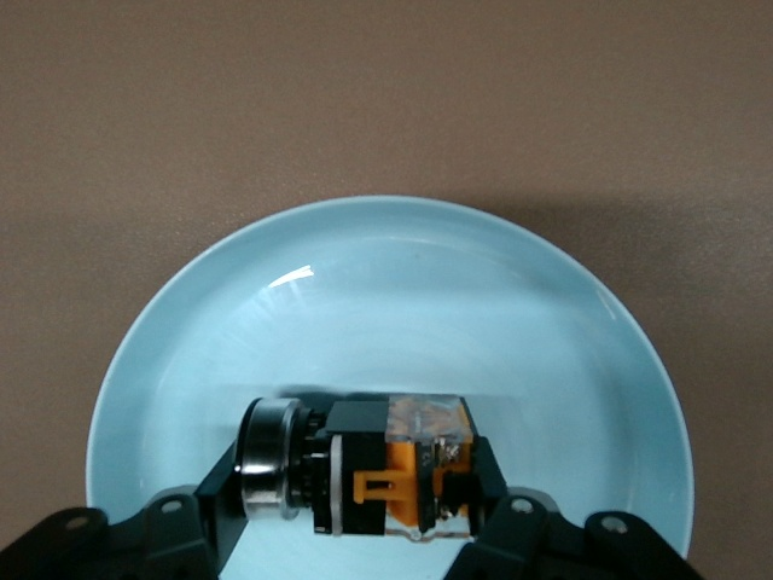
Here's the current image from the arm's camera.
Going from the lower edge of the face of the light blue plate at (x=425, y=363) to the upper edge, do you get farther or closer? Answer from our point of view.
Closer.

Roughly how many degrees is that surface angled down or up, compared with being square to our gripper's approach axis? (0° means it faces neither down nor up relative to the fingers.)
Down by 1 deg.

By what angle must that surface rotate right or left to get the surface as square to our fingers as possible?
Turn it right by 3 deg.

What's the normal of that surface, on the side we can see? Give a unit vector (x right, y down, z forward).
(-0.07, 0.10, -0.99)

